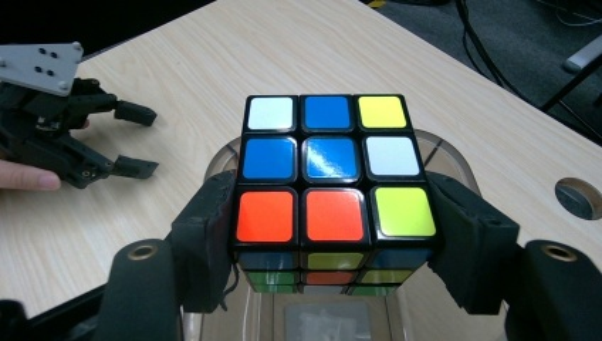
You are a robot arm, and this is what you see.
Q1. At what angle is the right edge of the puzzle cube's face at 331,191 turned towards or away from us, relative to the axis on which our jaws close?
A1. 1 deg towards us.

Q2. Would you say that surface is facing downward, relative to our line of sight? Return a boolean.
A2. False

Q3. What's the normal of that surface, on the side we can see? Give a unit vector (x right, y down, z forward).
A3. (-0.01, -0.54, -0.84)

